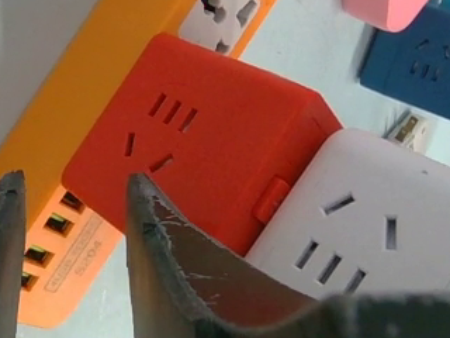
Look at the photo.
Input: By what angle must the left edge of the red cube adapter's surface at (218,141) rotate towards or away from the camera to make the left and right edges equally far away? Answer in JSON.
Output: {"turn": "towards", "degrees": 24}
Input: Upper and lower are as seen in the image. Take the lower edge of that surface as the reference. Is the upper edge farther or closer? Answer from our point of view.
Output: farther
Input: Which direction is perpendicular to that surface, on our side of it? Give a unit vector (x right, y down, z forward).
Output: (-0.38, -0.29, -0.88)
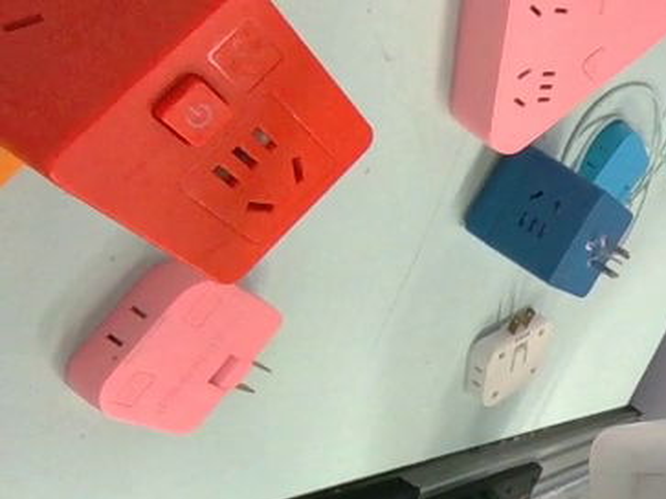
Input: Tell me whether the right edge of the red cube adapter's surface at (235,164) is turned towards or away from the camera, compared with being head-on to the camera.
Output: away
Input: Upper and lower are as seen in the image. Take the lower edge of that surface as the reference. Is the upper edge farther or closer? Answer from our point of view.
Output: closer
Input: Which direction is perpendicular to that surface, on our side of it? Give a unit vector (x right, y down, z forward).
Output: (0.63, 0.50, -0.60)
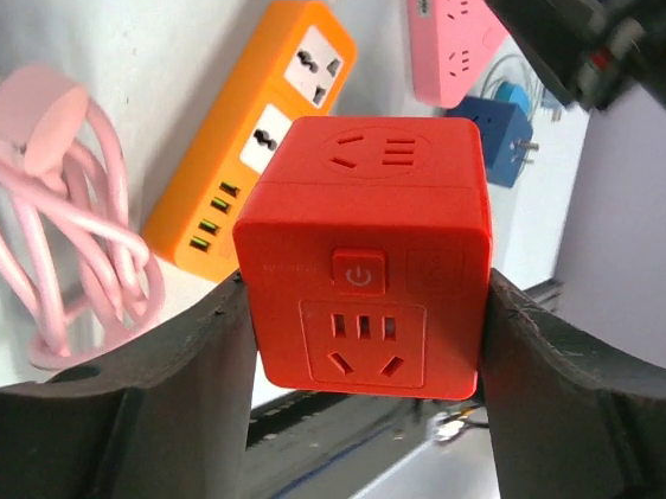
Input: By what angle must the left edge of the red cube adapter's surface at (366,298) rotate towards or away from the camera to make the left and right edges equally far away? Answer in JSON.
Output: {"turn": "towards", "degrees": 8}
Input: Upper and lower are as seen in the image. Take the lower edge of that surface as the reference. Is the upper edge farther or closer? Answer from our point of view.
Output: closer
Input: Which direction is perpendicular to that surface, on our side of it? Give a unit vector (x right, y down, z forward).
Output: (-0.17, 0.58, -0.80)
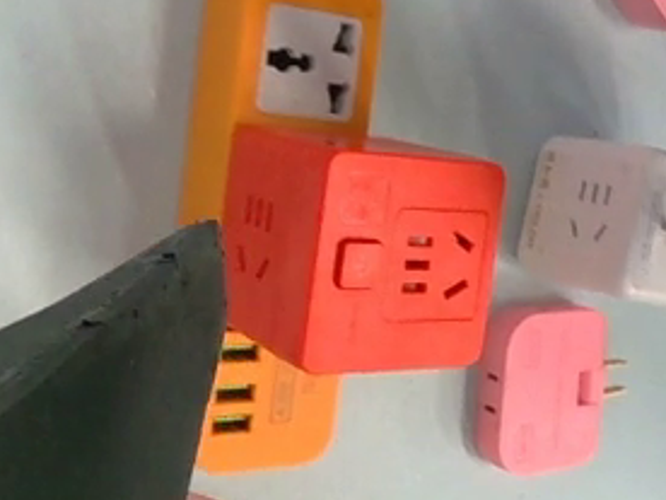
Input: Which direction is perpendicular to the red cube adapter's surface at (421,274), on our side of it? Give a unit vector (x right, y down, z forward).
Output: (0.48, 0.20, -0.85)
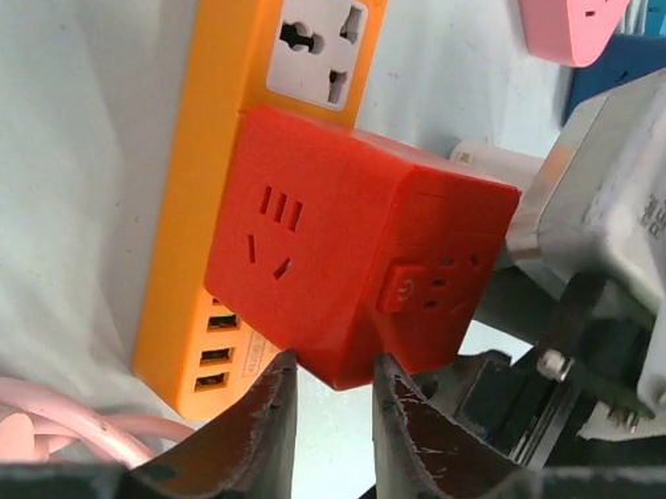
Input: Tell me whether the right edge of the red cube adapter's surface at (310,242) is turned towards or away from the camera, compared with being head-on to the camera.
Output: towards
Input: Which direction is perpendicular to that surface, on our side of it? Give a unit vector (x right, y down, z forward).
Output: (-0.64, 0.00, -0.77)
